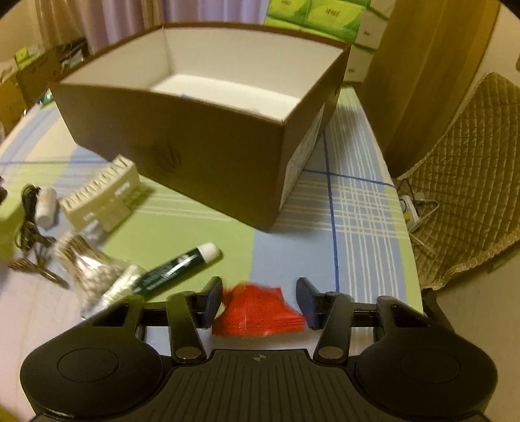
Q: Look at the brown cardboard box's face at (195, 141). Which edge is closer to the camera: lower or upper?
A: the upper edge
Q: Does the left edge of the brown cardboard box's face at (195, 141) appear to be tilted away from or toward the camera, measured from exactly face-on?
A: away from the camera
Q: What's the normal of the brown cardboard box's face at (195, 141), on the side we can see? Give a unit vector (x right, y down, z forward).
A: x=-0.44, y=0.73, z=-0.52
